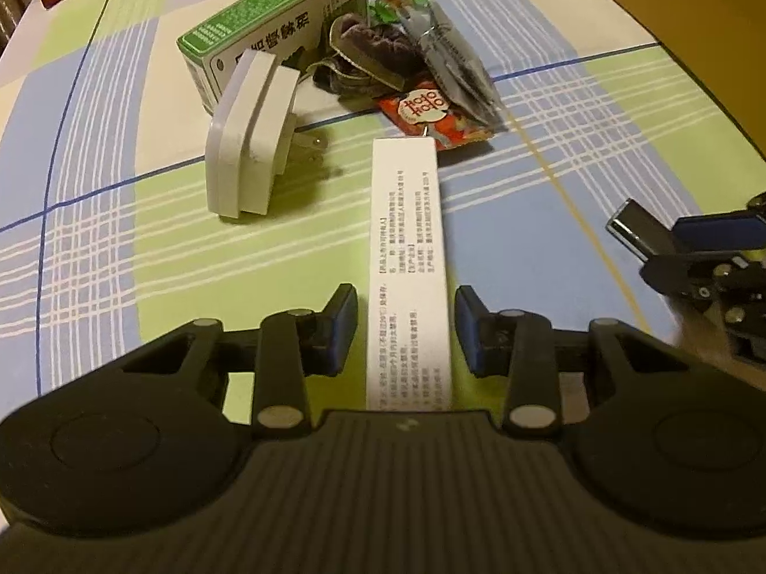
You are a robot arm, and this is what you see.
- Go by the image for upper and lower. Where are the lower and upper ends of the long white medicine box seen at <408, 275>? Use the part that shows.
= <413, 411> and <403, 137>
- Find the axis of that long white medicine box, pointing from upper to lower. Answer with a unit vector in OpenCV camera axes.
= (0.00, 0.92, -0.39)
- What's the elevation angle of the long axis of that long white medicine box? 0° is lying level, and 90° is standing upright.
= 3°
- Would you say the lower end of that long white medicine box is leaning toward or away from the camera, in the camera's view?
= toward
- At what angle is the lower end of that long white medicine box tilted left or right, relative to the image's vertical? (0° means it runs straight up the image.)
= 2° right
